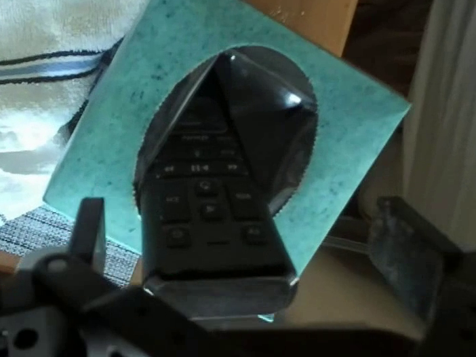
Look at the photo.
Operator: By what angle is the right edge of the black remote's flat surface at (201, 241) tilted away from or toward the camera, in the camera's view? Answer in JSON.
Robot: {"direction": "away", "degrees": 2}
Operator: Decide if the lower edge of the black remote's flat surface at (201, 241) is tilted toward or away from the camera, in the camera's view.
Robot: Toward
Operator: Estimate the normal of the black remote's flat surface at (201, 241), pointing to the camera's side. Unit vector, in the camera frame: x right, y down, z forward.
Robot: x=0.07, y=-0.74, z=-0.67
